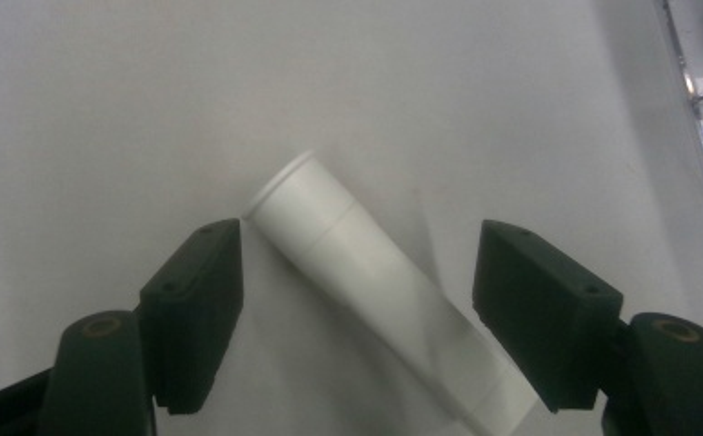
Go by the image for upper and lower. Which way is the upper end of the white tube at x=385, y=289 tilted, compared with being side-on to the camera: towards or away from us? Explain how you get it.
Ends: upper x=274, y=177; lower x=519, y=423
Axis, lower to upper (right, down, forward): (-0.70, -0.71, -0.08)
Result: towards

